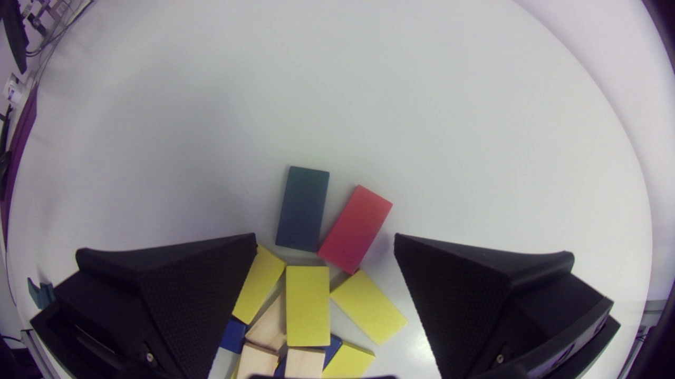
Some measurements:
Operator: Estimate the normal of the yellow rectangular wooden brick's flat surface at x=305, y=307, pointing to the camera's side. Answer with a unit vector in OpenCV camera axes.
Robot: x=0.10, y=-0.31, z=-0.95
